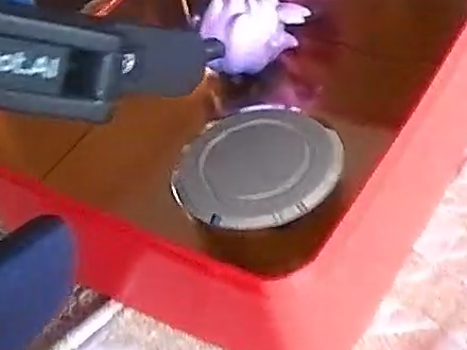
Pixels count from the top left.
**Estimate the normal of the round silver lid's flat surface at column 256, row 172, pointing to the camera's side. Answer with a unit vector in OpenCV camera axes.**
x=-0.22, y=-0.68, z=-0.70

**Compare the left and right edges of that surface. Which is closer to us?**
Right

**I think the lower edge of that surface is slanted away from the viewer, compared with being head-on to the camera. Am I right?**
No

